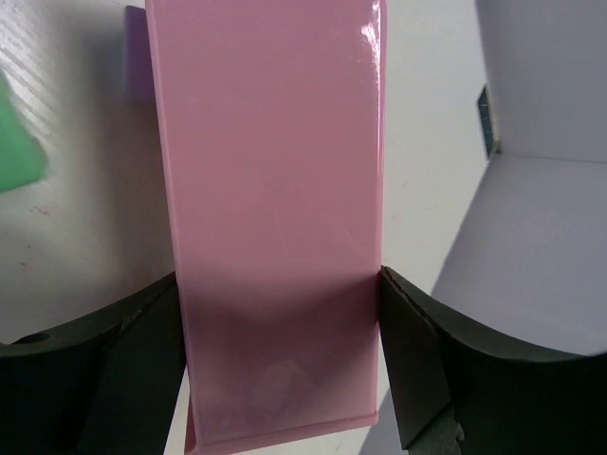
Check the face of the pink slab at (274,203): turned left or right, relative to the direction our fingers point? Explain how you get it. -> Normal (right, down, forward): (0.20, 0.25, -0.95)
Fingers: (0.01, -0.77, 0.64)
Result: right
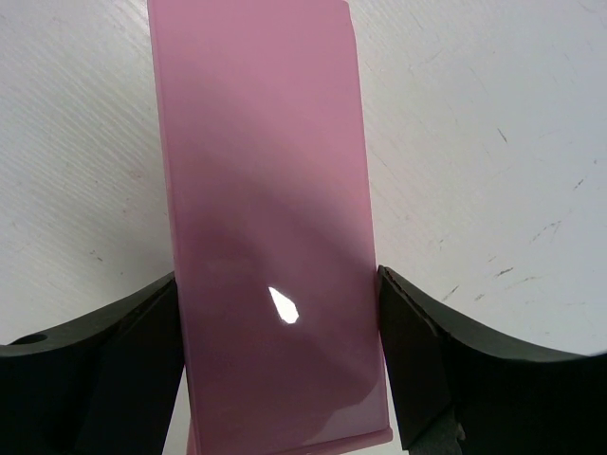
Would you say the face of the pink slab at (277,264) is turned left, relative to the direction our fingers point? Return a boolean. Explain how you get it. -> Normal (right, down, forward): (0.22, 0.13, -0.97)
Fingers: (0.01, -0.77, 0.64)
Result: false
